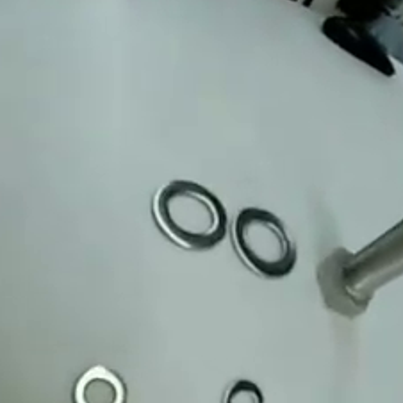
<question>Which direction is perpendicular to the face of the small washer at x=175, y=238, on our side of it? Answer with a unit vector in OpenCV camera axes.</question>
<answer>[0.35, -0.57, -0.74]</answer>
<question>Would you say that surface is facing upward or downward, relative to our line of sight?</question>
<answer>Up</answer>
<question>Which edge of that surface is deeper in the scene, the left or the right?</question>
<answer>Right</answer>
